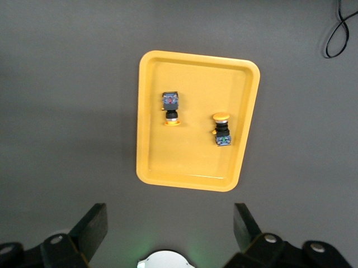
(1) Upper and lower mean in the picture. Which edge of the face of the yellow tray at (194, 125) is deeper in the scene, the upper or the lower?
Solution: Lower.
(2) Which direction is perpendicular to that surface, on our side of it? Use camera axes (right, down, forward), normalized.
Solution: x=-0.05, y=0.33, z=-0.94
